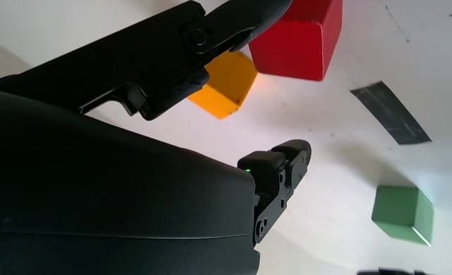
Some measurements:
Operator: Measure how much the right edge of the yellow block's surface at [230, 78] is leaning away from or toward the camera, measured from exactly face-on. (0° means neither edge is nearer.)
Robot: 24 degrees away from the camera.
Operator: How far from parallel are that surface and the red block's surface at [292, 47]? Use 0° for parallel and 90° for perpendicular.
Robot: 86 degrees.
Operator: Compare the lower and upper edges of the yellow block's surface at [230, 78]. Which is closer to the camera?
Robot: The lower edge.
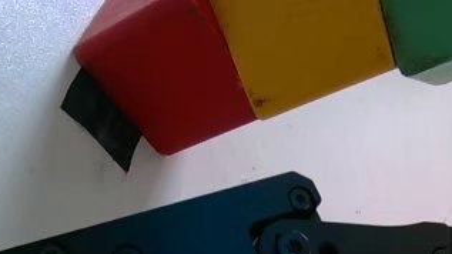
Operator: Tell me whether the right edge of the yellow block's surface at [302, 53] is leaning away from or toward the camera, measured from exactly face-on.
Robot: Toward the camera.
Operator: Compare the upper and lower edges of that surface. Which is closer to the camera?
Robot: The upper edge.
